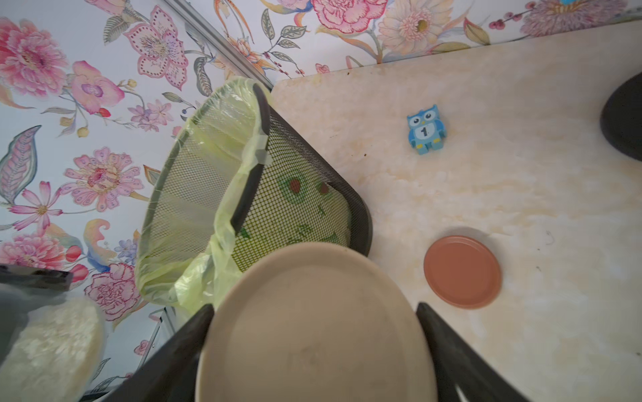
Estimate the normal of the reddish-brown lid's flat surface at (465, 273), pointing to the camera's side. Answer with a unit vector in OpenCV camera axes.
[-0.59, -0.27, -0.76]

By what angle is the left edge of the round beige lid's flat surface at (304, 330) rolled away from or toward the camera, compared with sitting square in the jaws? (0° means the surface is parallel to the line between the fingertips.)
0 degrees

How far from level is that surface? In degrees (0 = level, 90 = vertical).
37 degrees

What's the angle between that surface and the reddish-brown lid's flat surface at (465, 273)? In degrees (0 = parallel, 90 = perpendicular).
38 degrees

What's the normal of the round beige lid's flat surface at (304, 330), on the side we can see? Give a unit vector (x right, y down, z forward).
[0.02, -0.32, -0.95]

